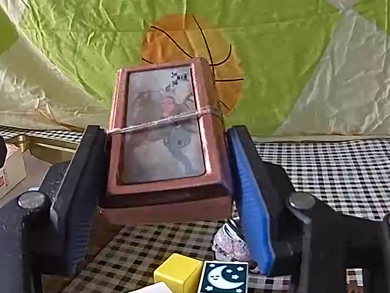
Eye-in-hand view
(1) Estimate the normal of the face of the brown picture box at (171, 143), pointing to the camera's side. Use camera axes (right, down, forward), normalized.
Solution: [-0.12, -0.65, -0.75]
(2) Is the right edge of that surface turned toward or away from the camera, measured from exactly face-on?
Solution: toward
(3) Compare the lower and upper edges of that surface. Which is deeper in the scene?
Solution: upper
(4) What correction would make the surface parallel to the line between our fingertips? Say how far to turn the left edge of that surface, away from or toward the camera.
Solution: turn it toward the camera by 10 deg
